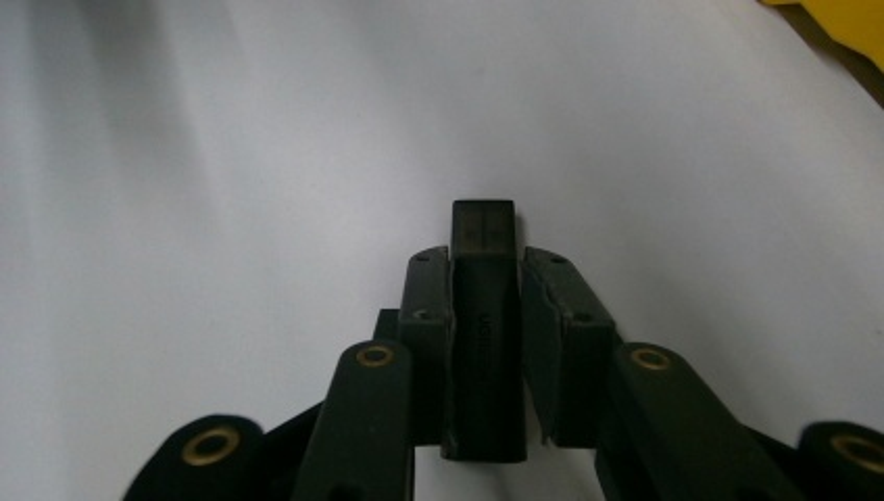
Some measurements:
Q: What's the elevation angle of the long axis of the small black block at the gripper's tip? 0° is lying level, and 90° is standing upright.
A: 3 degrees
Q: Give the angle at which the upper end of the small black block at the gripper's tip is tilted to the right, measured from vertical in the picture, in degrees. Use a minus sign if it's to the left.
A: -1
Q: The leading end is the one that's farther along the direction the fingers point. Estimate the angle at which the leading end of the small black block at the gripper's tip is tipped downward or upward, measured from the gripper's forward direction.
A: 56 degrees upward
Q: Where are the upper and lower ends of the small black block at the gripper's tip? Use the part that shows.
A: (x=484, y=200) and (x=487, y=461)
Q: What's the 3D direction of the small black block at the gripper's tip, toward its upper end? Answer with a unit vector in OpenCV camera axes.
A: (0.01, -0.96, 0.28)
